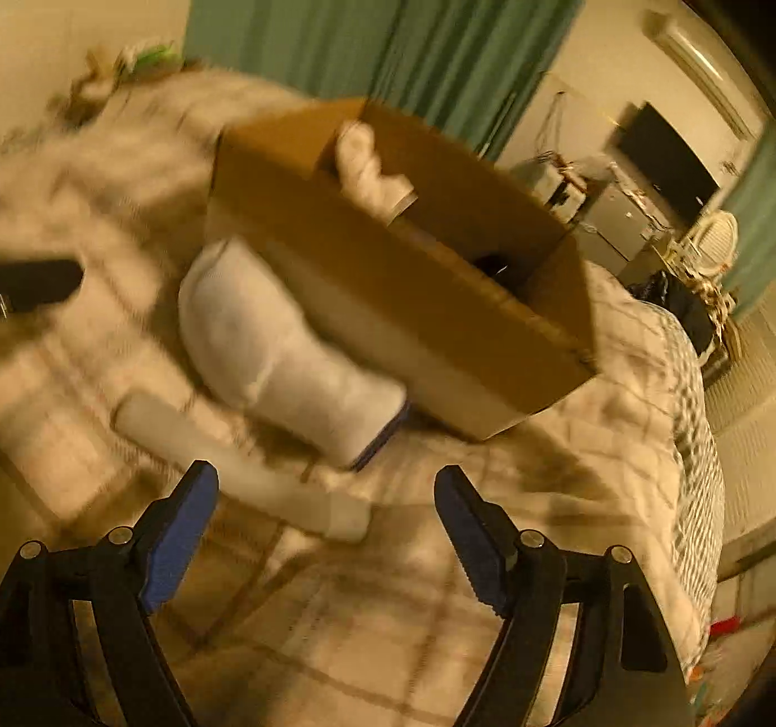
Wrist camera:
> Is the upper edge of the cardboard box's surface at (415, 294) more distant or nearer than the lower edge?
nearer
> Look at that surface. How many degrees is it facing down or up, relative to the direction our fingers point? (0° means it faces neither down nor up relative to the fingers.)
down by 32°
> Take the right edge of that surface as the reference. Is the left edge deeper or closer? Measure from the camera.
deeper
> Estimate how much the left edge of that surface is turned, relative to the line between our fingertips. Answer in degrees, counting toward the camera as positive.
-25
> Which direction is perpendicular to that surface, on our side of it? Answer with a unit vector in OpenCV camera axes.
x=-0.31, y=0.64, z=-0.70
